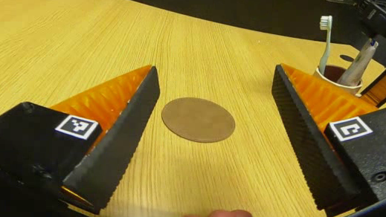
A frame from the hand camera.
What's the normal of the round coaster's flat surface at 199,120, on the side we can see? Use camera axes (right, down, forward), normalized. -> [0.26, -0.66, -0.71]
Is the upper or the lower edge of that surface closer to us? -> Lower
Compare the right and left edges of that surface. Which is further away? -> Right
